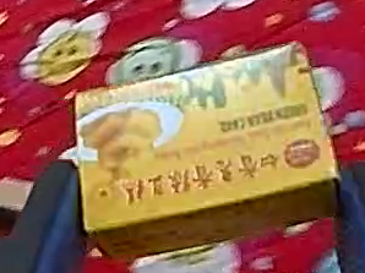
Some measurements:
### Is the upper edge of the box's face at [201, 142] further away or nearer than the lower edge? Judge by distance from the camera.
Further away

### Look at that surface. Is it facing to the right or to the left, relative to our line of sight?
To the left

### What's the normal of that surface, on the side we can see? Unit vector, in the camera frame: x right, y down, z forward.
[-0.16, -0.42, -0.90]

